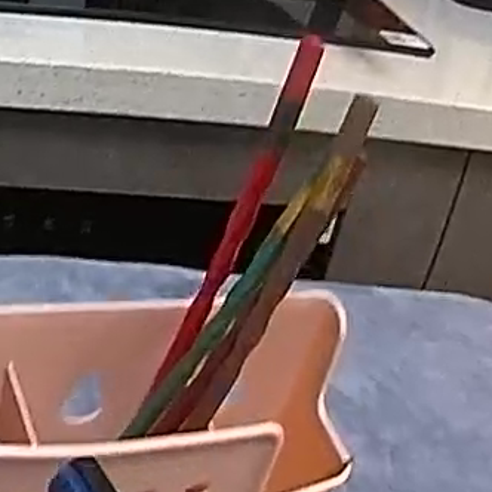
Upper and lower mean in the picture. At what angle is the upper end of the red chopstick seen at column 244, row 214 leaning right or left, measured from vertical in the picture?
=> 24° right
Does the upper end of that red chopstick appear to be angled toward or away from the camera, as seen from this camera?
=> toward
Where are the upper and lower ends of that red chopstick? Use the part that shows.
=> column 316, row 35 and column 159, row 390
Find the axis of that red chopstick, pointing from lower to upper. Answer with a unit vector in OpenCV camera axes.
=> (0.42, -0.87, -0.26)
